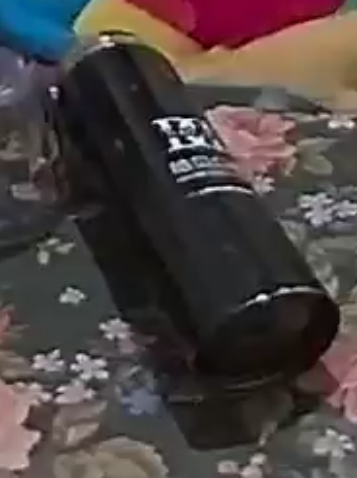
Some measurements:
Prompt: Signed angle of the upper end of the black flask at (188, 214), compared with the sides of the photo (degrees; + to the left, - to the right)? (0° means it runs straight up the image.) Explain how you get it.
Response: Ends: upper (94, 44); lower (286, 380)
Result: 30

